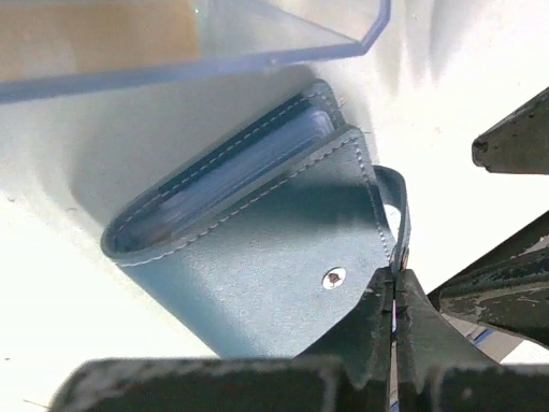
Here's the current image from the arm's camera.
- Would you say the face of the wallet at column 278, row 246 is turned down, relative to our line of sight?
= Yes
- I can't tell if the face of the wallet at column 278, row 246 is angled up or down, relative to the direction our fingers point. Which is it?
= Up
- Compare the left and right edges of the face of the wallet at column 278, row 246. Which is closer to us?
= Left
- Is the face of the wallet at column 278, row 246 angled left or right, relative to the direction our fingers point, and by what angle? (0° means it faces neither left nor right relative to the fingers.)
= 35 degrees right
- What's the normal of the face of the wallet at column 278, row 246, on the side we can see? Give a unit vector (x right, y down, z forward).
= [0.36, 0.48, -0.80]
